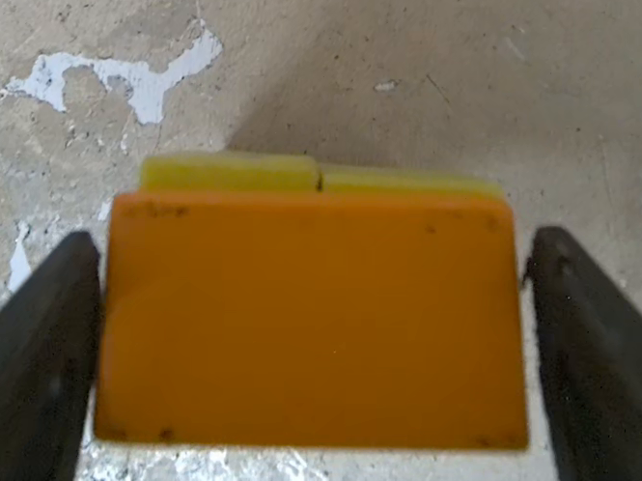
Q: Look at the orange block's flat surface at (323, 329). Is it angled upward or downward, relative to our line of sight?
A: downward
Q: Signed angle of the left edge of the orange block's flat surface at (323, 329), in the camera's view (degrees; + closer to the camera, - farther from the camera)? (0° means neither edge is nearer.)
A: 3
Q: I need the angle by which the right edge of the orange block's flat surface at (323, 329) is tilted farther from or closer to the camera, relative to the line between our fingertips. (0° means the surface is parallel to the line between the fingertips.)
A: 2 degrees farther from the camera
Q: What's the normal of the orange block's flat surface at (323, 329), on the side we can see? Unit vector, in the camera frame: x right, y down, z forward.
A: x=0.05, y=0.17, z=-0.98
